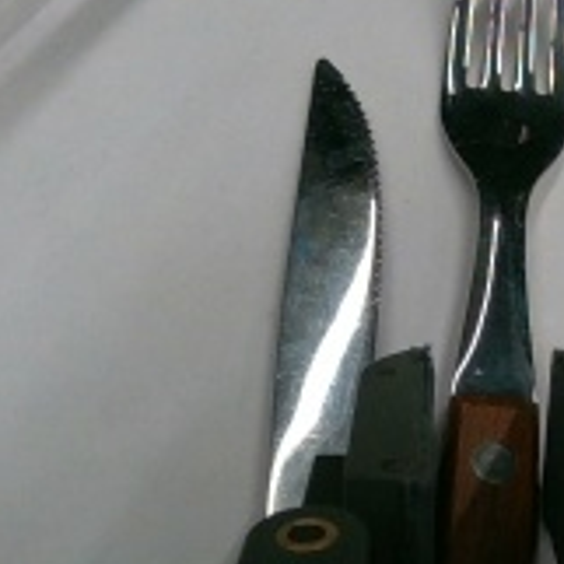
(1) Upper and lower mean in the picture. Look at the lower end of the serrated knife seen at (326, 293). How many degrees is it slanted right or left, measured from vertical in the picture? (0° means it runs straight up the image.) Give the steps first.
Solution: Ends: lower (303, 512); upper (351, 65)
Result: left by 6°
